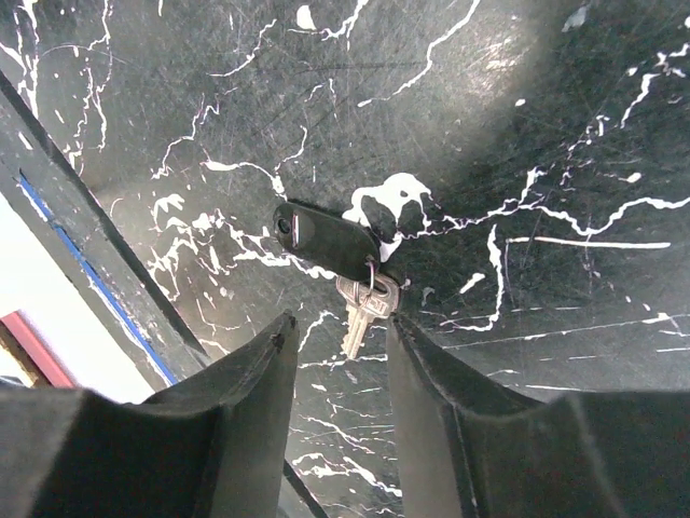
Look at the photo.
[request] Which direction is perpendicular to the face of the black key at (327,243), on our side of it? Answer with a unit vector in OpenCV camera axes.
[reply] (-0.59, 0.38, -0.71)
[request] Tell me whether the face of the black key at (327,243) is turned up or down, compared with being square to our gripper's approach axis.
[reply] Up
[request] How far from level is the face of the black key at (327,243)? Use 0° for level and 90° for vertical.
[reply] 7°
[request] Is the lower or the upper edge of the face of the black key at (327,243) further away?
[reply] The lower edge
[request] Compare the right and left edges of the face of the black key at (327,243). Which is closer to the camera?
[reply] The right edge
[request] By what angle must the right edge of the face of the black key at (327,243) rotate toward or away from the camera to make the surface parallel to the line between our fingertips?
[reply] Turn it away from the camera by 36°
